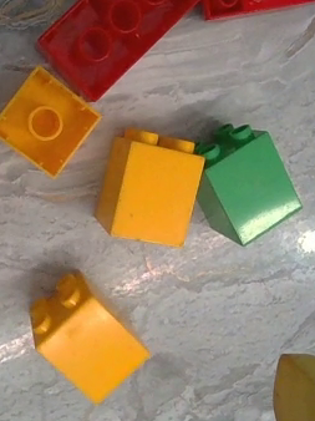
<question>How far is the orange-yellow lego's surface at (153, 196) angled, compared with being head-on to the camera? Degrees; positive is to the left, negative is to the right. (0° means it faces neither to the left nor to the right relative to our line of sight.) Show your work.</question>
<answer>Normal (right, down, forward): (0.29, 0.20, -0.94)
Result: -17</answer>
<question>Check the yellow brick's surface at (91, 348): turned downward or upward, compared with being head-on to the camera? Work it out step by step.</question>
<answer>Normal (right, down, forward): (0.33, 0.19, -0.92)
Result: Down</answer>
